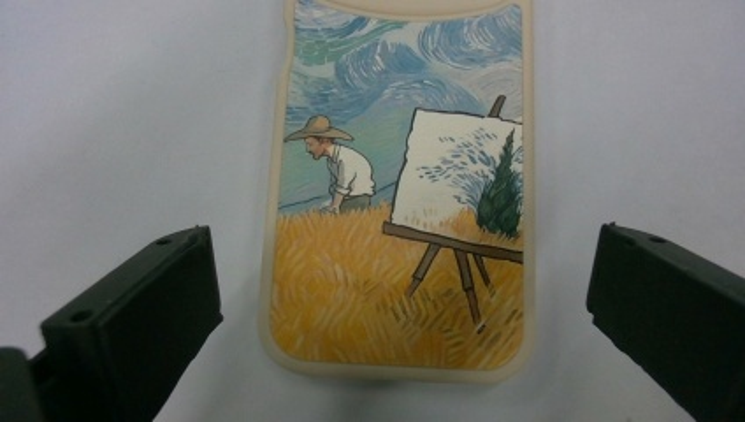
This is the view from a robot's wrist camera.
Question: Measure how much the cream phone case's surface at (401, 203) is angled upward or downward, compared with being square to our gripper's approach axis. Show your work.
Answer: Normal (right, down, forward): x=-0.04, y=-0.15, z=-0.99
Fingers: x=0.00, y=-0.30, z=0.95
Result: Upward by 26 degrees.

